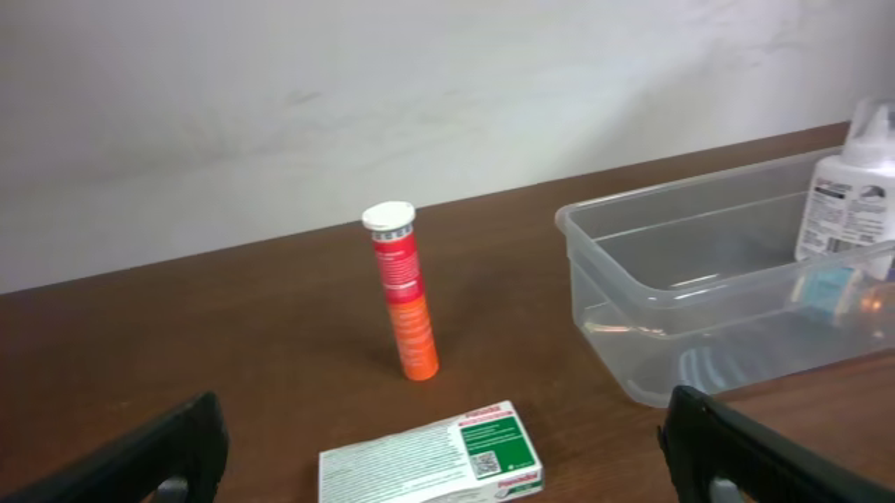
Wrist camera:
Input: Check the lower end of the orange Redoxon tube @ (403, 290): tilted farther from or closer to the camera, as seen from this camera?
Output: farther
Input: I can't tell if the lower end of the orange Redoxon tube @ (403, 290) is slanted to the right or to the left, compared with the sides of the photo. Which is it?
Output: right
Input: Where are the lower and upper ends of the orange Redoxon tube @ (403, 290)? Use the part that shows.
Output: (422, 380) and (385, 202)
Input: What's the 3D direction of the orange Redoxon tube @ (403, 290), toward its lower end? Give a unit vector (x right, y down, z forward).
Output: [0.12, 0.84, 0.53]
